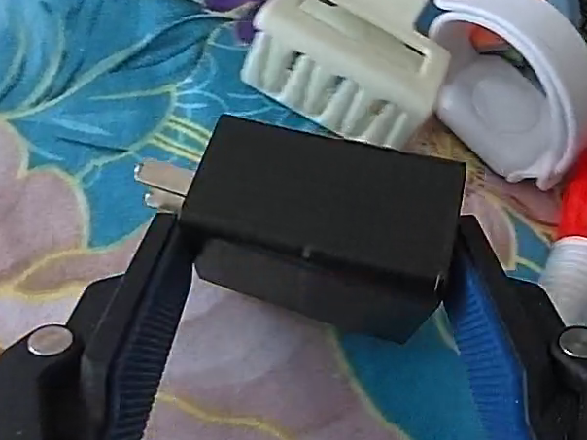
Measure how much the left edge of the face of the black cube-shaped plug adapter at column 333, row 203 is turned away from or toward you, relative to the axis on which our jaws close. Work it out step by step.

Normal (right, down, forward): [0.03, -0.47, -0.88]
Line between the fingertips: [1.00, 0.01, -0.01]
Result: toward me by 2°

